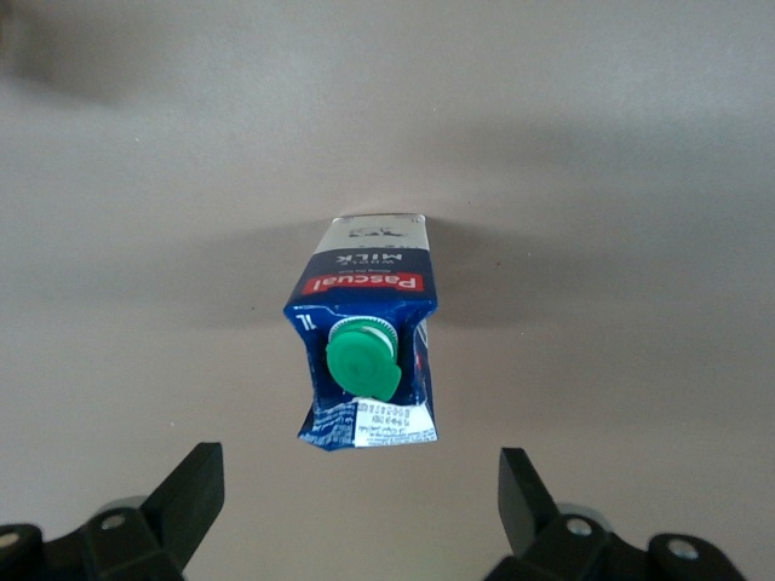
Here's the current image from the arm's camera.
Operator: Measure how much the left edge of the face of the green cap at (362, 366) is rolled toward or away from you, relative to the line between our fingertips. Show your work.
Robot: Normal (right, down, forward): x=-0.28, y=0.25, z=-0.93
Line between the fingertips: x=1.00, y=-0.02, z=-0.01
Result: 16 deg away from me
